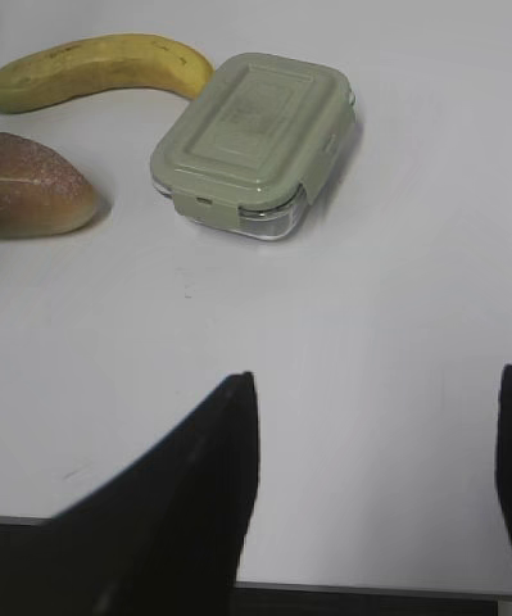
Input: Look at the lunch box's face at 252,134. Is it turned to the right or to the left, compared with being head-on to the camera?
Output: to the left
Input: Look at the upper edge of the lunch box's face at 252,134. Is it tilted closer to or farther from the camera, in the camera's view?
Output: farther from the camera
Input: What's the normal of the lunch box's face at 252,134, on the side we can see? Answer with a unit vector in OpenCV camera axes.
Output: [-0.17, -0.53, -0.83]
